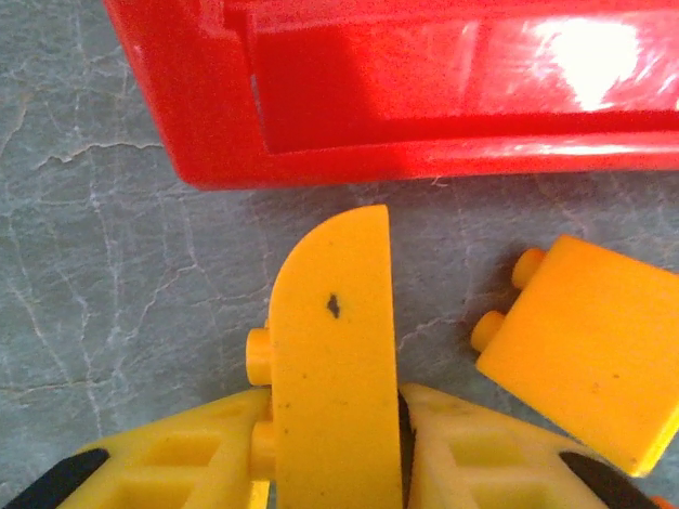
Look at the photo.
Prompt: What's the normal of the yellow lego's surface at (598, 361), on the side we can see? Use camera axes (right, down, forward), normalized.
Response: (-0.56, -0.30, -0.77)

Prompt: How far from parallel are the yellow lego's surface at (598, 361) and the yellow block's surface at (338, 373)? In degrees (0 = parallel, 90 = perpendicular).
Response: 39 degrees

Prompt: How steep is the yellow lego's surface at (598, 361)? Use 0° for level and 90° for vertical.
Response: 39 degrees

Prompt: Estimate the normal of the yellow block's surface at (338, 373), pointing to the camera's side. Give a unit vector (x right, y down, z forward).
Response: (0.01, -0.04, -1.00)

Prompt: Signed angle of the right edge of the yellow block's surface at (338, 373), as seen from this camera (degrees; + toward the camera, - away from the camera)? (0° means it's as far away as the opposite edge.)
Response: 0

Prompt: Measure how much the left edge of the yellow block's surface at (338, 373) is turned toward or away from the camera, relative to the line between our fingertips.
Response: 0 degrees

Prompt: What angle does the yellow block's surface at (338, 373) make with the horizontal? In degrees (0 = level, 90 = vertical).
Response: 2 degrees

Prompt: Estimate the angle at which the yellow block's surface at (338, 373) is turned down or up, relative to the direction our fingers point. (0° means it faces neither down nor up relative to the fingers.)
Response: 29 degrees up

